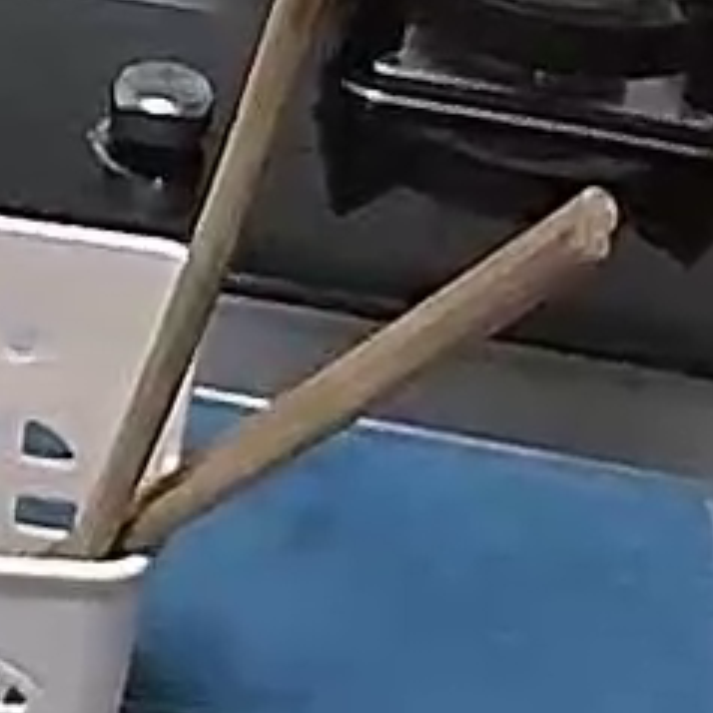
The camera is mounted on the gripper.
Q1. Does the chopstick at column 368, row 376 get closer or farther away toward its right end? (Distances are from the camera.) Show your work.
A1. Ends: right column 617, row 205; left column 112, row 539
Axis, left to right (right, down, forward): [0.65, -0.42, -0.63]
Result: closer

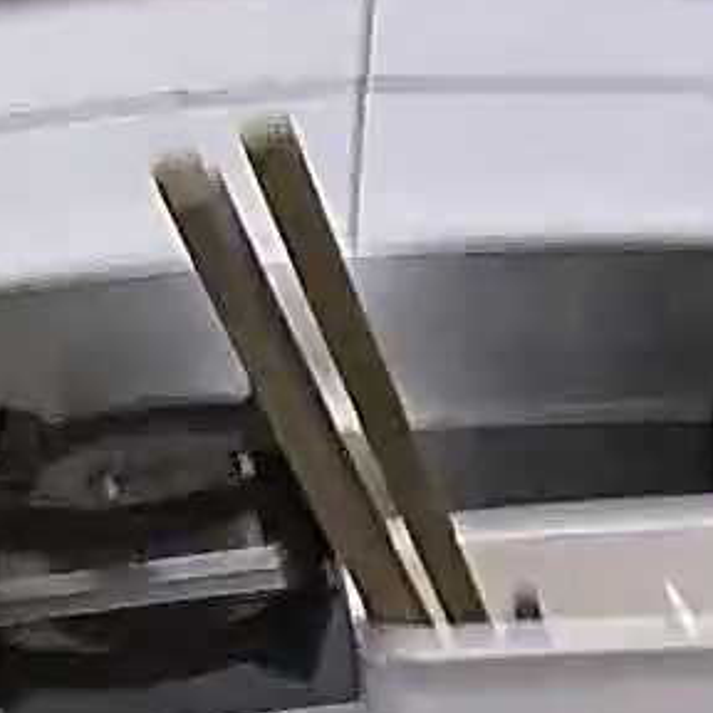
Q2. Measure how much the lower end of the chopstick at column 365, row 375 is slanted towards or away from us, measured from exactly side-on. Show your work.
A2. Ends: lower column 473, row 627; upper column 263, row 124
Axis, upper to lower (right, down, forward): [0.35, 0.79, 0.50]
Result: 32 degrees away

